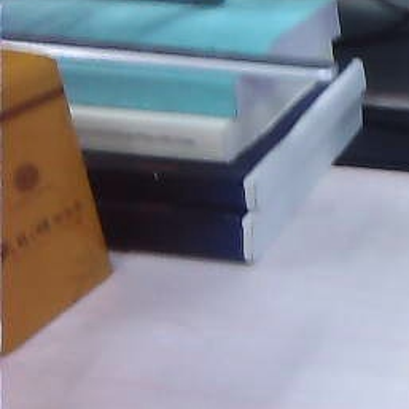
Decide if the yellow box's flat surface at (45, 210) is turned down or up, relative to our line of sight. Down
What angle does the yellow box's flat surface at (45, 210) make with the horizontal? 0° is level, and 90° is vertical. 88°
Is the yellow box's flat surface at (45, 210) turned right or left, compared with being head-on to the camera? Right
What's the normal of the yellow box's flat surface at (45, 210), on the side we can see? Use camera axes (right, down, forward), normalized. (0.81, 0.19, -0.55)
